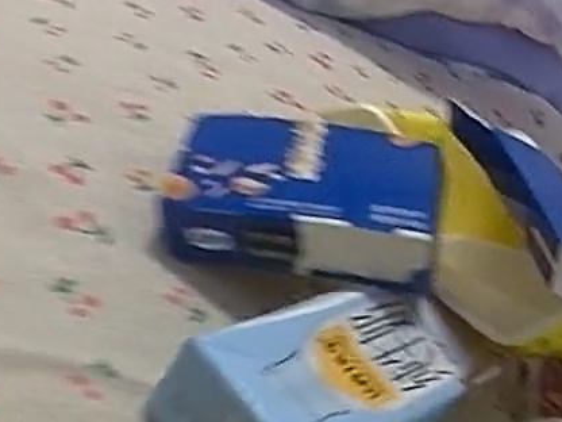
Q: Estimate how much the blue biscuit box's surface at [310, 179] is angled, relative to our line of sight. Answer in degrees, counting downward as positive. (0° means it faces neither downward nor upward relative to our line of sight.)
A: -54
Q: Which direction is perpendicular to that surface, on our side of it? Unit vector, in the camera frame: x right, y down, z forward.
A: [-0.02, -0.79, -0.61]
